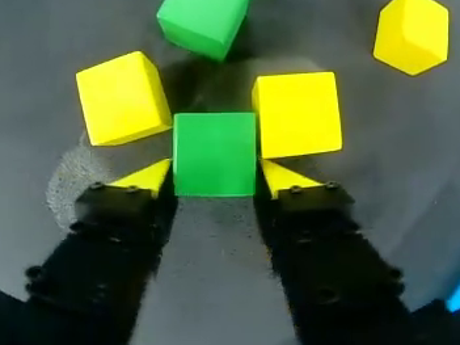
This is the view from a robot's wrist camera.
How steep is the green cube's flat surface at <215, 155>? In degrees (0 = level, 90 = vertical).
2°
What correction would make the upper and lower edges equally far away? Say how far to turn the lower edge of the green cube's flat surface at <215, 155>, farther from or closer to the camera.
turn it 5° closer to the camera
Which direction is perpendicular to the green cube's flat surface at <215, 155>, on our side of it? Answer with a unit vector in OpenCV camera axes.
[0.02, 0.14, -0.99]
